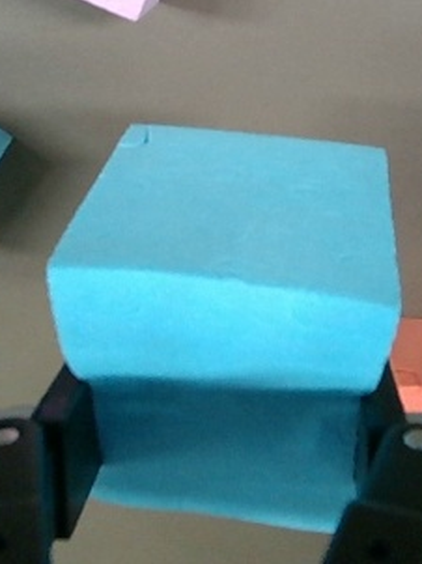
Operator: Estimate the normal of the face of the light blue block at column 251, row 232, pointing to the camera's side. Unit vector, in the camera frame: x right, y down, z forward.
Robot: [0.03, -0.79, -0.61]
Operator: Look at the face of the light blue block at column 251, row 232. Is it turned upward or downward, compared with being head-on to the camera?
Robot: up
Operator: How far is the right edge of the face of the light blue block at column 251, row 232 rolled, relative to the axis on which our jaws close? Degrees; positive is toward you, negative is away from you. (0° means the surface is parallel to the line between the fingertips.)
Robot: -5
